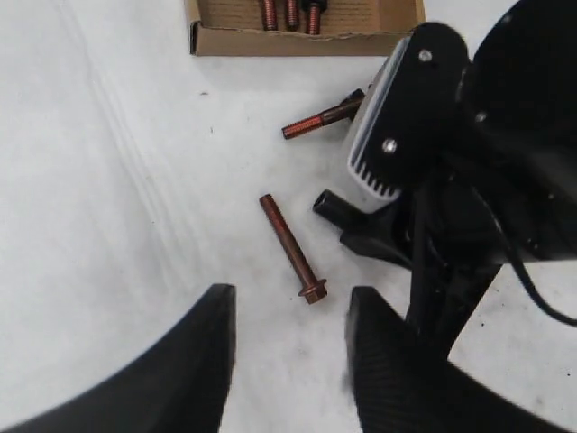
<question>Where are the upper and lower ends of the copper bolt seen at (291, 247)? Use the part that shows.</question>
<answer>(264, 195) and (319, 300)</answer>
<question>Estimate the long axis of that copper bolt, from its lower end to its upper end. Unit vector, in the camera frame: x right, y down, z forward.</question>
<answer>[-0.47, -0.88, 0.04]</answer>
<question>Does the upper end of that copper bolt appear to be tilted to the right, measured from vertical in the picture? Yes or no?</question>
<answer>no</answer>
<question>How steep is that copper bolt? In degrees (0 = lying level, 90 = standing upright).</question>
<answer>4 degrees</answer>
